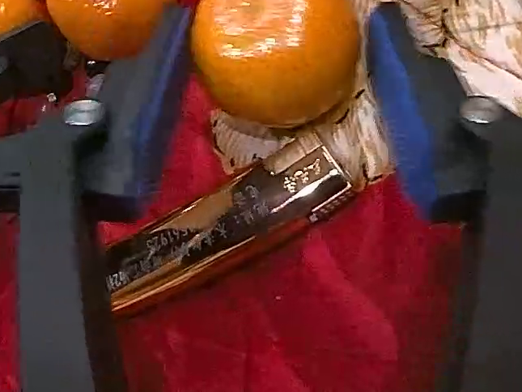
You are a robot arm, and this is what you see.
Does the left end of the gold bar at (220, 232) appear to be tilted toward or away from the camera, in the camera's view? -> away from the camera
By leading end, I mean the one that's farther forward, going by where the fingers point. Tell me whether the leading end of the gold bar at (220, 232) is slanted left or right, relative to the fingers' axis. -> right
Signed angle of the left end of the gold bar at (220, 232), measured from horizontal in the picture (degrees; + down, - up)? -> 29
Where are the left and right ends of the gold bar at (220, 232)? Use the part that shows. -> (99, 290) and (335, 160)
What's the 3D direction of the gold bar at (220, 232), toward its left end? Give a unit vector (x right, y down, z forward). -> x=-0.81, y=0.54, z=0.25
